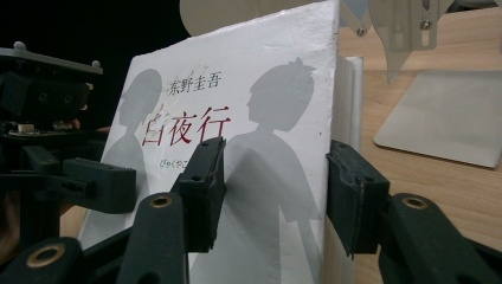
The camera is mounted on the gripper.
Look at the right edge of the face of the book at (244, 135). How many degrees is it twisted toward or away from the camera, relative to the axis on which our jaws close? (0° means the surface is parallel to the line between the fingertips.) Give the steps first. Normal (right, down, forward): x=-0.49, y=-0.33, z=-0.81
Line between the fingertips: x=1.00, y=0.01, z=0.01
Result: 30 degrees toward.
